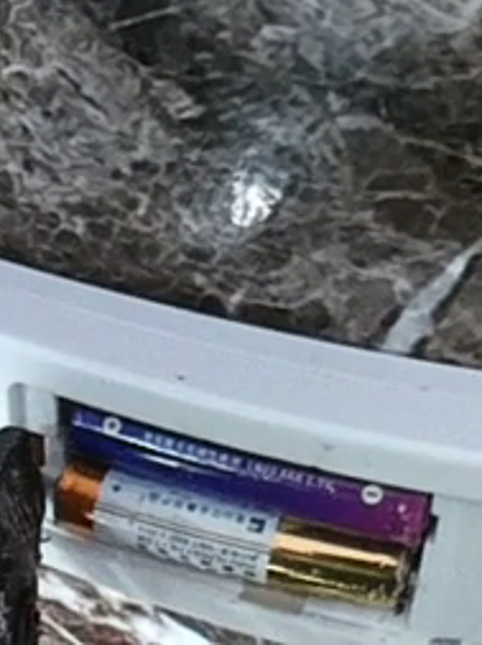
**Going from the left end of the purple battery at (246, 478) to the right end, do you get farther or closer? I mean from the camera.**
Closer

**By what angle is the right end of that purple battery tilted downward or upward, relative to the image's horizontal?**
15 degrees downward

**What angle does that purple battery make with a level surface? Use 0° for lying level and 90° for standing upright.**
1 degree

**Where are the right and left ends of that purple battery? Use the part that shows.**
(430, 522) and (65, 422)

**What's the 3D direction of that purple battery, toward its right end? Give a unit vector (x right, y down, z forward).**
x=0.94, y=0.23, z=-0.25

